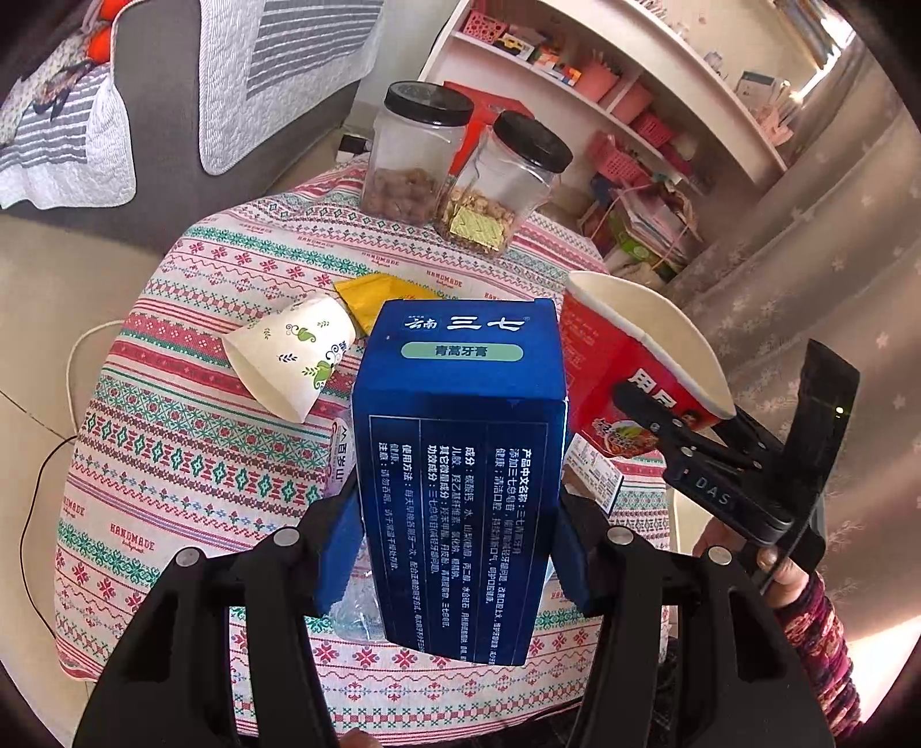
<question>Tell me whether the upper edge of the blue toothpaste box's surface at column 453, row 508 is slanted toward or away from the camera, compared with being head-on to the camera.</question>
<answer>Toward the camera</answer>
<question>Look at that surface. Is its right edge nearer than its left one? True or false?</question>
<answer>True</answer>
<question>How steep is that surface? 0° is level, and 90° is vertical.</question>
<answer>49 deg</answer>
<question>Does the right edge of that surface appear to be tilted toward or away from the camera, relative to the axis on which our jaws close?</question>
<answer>Toward the camera</answer>
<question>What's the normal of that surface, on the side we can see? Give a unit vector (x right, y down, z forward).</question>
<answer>x=-0.13, y=0.16, z=-0.98</answer>
